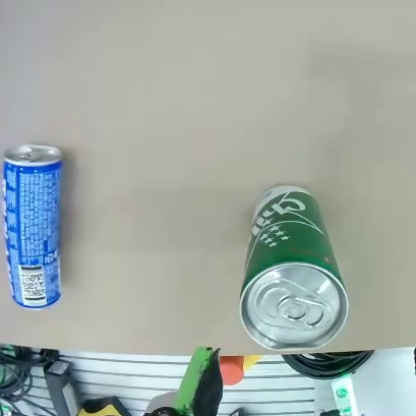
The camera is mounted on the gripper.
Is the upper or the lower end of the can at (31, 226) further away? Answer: The lower end
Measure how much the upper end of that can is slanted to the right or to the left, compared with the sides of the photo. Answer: To the left by 1°
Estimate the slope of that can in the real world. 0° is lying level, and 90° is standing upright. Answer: 0°
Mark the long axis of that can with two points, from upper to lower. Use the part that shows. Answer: (34, 145) and (37, 308)
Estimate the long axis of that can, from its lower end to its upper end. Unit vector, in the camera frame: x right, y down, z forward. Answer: (0.19, -0.92, -0.35)
